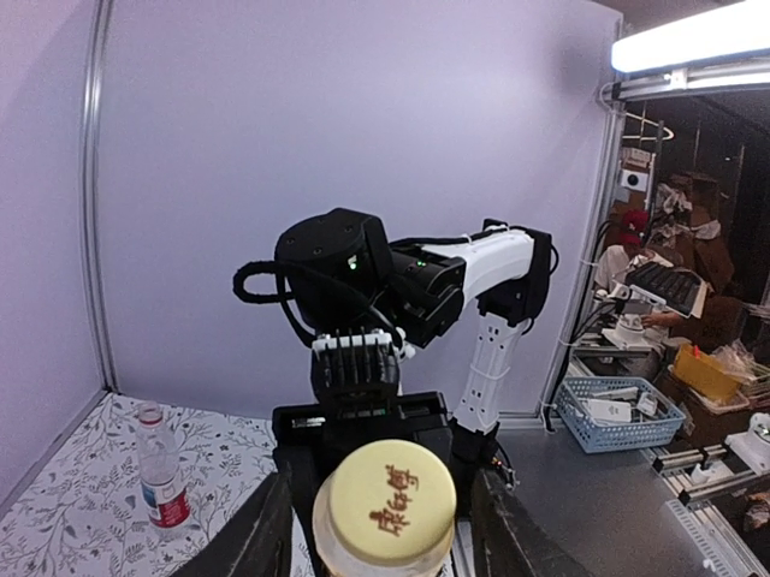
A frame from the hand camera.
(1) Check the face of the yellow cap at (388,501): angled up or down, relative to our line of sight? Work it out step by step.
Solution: Normal (right, down, forward): x=0.02, y=-0.68, z=-0.74
Result: up
